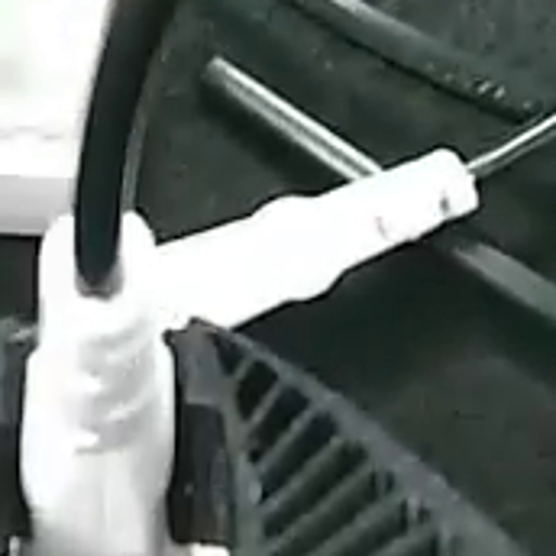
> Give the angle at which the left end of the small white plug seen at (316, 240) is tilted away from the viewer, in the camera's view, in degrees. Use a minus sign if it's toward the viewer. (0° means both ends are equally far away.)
-17
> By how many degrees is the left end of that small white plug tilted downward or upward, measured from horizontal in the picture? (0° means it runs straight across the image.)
22° down
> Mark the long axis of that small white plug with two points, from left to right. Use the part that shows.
(163, 302) and (472, 176)
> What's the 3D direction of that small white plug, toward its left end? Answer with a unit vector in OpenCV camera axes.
x=-0.89, y=0.37, z=-0.25
